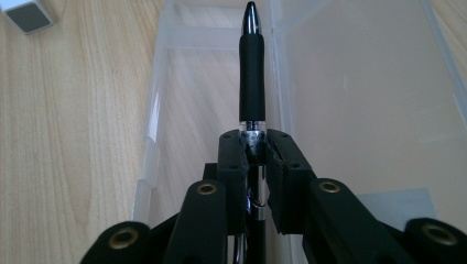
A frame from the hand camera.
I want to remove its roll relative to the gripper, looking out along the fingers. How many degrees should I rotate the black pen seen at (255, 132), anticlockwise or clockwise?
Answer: turn it 1 degree clockwise
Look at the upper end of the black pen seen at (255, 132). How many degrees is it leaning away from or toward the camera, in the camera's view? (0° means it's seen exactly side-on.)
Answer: 16 degrees away
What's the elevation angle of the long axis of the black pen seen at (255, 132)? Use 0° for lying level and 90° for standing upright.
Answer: 8 degrees
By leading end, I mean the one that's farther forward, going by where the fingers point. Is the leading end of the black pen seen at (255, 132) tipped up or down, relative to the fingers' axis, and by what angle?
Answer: 60 degrees up
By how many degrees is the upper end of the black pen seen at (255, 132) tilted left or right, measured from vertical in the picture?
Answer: 1 degree left
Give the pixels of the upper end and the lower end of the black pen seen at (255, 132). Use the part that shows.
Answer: (251, 2) and (258, 262)
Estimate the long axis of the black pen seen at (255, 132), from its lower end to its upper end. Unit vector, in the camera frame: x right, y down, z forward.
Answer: x=-0.01, y=-0.98, z=0.21
